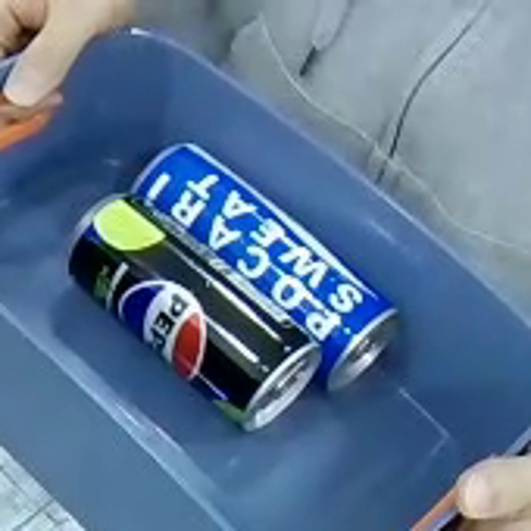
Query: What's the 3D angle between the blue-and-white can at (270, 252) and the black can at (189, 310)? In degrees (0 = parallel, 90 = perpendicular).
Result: 0 degrees
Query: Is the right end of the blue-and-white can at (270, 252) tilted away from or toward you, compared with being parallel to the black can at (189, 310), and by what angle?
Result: 0 degrees
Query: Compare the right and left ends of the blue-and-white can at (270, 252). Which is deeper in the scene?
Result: Left
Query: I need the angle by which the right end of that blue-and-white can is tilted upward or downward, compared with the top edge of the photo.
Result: 39 degrees down
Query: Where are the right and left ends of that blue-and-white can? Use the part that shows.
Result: (386, 349) and (150, 161)
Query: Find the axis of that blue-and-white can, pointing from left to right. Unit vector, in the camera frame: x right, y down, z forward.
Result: (0.74, 0.60, -0.29)
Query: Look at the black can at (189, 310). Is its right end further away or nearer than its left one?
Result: Nearer
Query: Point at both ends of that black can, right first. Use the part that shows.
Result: (293, 401) and (82, 223)
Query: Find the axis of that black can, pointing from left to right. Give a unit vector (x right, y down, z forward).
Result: (0.74, 0.61, -0.30)
